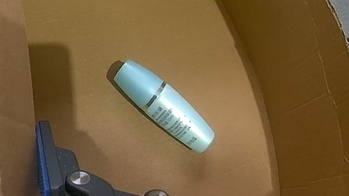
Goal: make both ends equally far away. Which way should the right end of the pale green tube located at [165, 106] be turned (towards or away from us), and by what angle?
turn it towards us by 4 degrees
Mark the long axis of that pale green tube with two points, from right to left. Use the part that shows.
[208, 146] and [120, 68]
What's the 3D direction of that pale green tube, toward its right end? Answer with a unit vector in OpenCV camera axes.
[0.77, 0.63, 0.07]
